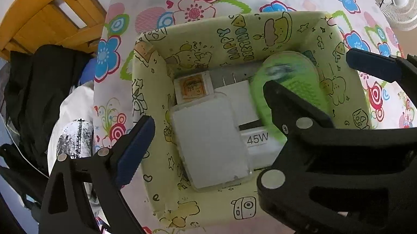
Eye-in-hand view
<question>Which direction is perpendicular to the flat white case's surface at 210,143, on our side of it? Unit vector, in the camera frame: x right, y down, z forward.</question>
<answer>(-0.12, -0.06, -0.99)</answer>
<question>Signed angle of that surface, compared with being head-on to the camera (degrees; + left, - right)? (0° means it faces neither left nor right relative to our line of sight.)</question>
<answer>7</answer>
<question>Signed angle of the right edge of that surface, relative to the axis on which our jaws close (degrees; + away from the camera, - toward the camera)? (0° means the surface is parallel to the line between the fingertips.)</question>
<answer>-4</answer>
